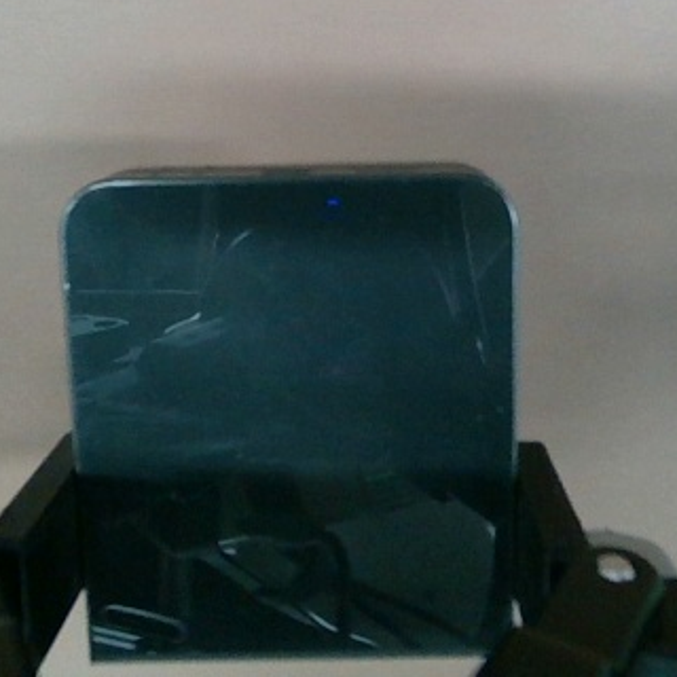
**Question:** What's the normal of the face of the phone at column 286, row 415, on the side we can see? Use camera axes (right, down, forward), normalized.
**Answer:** (-0.02, 0.26, -0.97)

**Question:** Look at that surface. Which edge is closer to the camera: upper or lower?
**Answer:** Upper.

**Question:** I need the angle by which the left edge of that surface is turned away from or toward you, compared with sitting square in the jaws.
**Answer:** 0°.

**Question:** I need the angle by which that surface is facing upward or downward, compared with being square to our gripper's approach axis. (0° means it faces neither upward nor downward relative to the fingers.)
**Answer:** 3° up.

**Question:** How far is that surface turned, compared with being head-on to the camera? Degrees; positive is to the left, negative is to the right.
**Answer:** 5

